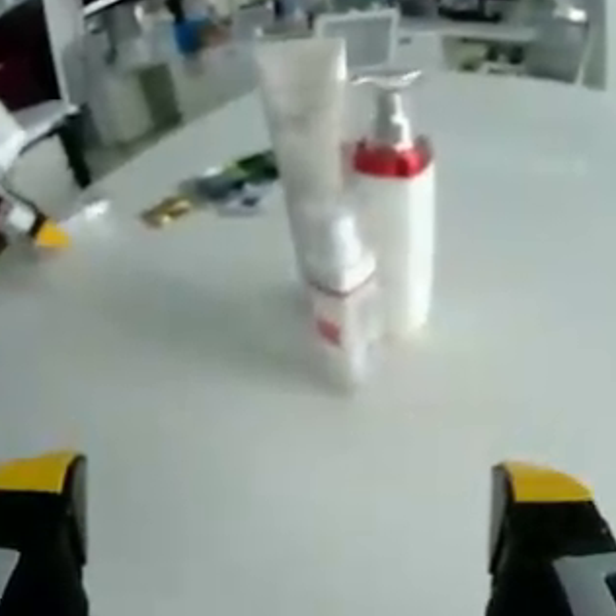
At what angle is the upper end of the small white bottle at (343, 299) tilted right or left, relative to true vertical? 1° left
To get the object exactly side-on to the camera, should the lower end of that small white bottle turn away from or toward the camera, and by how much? turn it 37° toward the camera
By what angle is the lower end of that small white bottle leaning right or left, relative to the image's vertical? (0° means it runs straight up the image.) 7° right
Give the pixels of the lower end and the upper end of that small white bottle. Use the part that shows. (353, 388) and (330, 210)
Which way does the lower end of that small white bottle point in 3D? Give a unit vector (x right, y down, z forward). (0.15, 0.80, 0.59)
